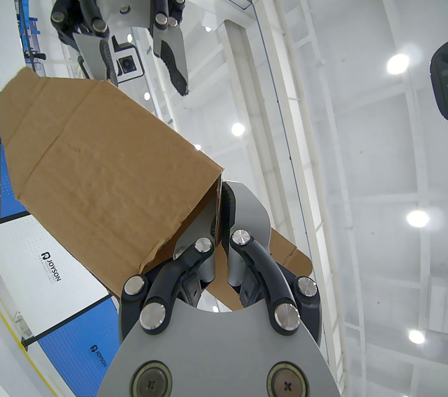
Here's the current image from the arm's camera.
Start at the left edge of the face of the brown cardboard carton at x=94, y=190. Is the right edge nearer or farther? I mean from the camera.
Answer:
nearer
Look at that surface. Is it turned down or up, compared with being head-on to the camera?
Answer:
up
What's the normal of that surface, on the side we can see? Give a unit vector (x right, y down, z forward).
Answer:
(-0.12, -0.17, -0.98)
